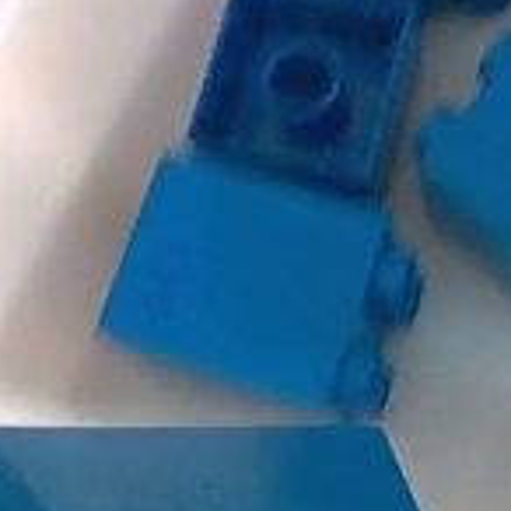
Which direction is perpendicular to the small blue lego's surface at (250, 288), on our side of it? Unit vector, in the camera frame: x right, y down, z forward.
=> [-0.22, -0.19, -0.96]
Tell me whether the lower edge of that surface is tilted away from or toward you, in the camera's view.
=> Toward.
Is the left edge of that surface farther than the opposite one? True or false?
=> True.
